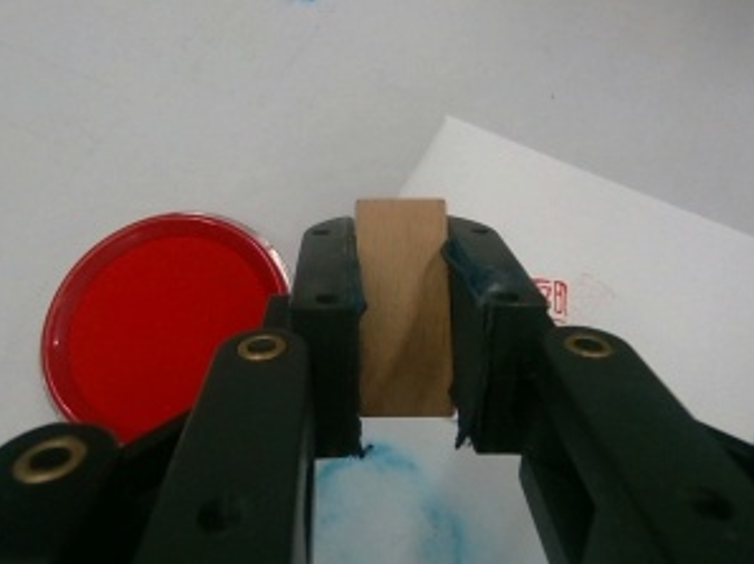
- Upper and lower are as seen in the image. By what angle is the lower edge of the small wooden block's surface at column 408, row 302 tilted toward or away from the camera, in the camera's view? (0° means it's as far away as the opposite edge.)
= Toward by 2 degrees
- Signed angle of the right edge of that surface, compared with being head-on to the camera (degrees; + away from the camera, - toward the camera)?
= 7
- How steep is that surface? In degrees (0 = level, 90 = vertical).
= 19 degrees
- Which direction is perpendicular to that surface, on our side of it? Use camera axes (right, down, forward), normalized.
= [0.06, -0.07, -1.00]
